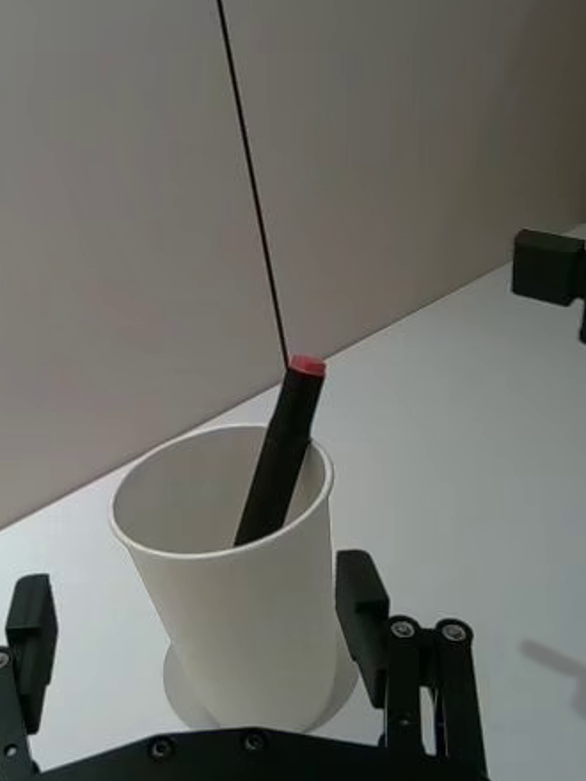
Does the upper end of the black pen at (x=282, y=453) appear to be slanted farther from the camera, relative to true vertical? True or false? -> True
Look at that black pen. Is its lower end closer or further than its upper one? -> Further
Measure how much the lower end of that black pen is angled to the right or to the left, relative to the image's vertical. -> Left by 17°
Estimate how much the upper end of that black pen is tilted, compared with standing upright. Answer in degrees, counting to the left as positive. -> -26
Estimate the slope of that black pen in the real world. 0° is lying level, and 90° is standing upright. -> 61°
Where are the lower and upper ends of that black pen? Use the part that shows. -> (x=252, y=551) and (x=311, y=356)
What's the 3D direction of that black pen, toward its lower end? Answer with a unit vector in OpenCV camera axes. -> [-0.28, 0.94, 0.18]
